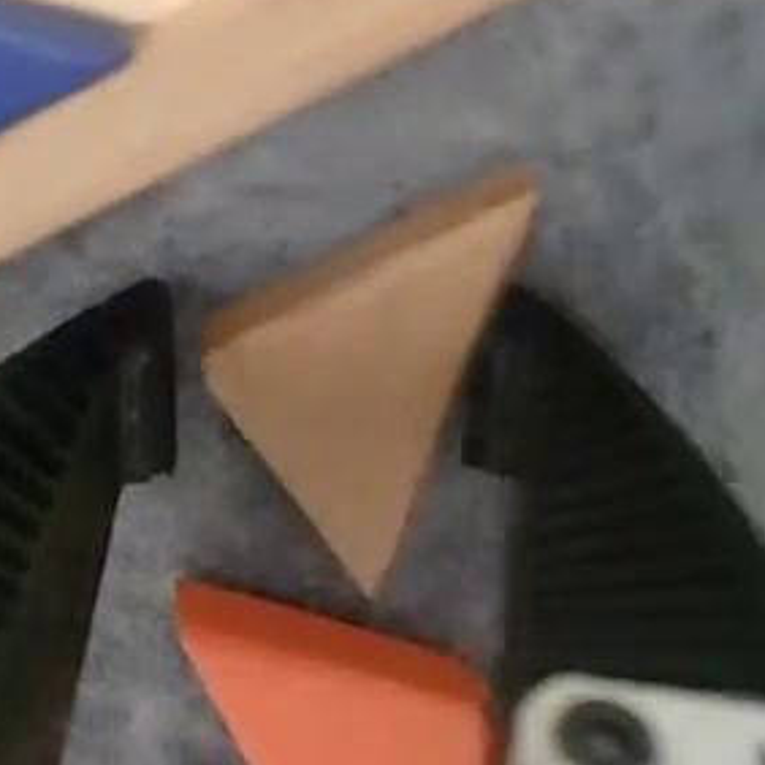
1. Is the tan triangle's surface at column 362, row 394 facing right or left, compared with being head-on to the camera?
right
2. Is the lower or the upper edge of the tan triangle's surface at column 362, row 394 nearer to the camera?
upper
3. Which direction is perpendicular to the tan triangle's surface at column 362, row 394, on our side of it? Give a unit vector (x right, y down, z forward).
(0.17, 0.56, -0.81)
